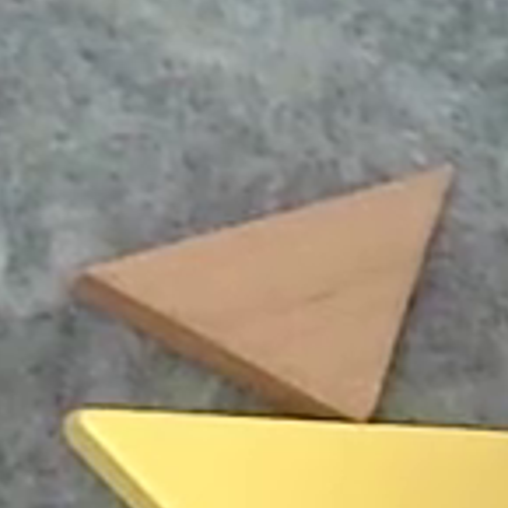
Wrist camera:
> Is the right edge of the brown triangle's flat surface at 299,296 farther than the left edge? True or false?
True.
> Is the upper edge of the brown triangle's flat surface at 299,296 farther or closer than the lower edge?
Farther.
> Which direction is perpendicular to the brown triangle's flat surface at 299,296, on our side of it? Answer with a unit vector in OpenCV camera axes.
(0.37, -0.36, -0.86)
